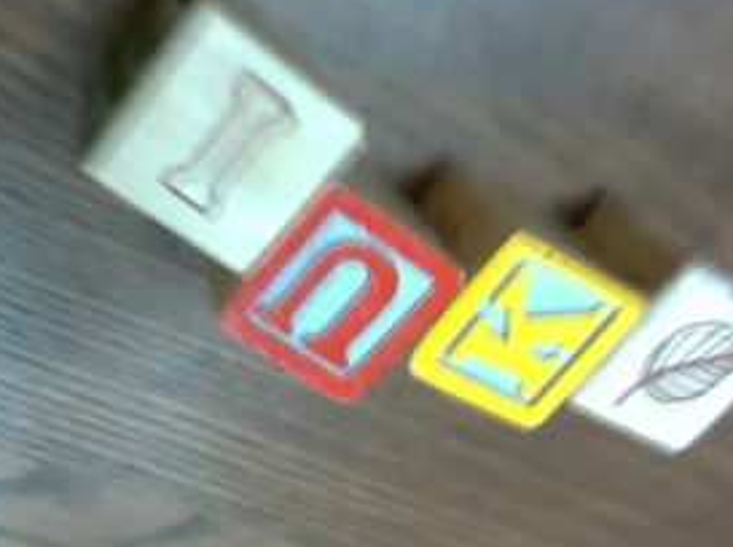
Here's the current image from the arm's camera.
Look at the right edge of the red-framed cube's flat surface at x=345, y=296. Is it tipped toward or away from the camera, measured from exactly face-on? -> away
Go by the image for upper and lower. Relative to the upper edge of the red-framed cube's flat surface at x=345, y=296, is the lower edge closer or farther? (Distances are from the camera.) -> farther
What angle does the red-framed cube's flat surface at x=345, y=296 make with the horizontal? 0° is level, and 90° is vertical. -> 1 deg
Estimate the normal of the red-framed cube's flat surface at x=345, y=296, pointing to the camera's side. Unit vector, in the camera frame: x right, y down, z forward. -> (0.25, 0.47, -0.85)
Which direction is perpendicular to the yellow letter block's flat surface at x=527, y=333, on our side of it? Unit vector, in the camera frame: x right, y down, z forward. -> (0.25, 0.45, -0.86)
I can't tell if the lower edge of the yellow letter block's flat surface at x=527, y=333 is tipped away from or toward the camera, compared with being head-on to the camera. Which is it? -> away
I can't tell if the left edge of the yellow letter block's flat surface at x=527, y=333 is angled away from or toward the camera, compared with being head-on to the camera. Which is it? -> toward
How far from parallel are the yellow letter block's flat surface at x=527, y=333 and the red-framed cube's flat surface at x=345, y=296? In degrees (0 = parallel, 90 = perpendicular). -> 1 deg
